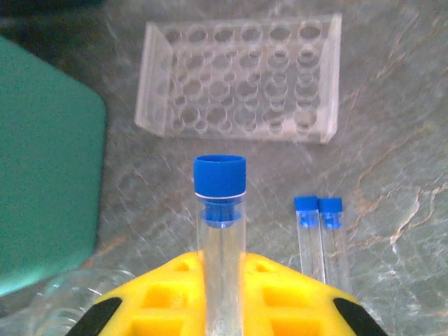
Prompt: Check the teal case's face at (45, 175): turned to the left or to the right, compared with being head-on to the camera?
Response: Right.

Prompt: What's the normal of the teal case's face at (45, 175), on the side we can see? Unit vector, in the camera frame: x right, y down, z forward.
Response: (0.98, 0.02, -0.18)

